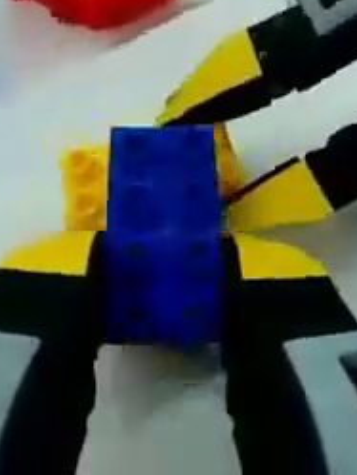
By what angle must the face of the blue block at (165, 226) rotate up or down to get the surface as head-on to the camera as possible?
turn it down by 12°
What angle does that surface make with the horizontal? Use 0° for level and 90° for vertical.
24°
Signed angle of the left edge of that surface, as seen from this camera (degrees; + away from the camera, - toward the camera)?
-5
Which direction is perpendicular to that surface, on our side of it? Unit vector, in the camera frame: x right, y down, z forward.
[0.12, -0.18, -0.98]
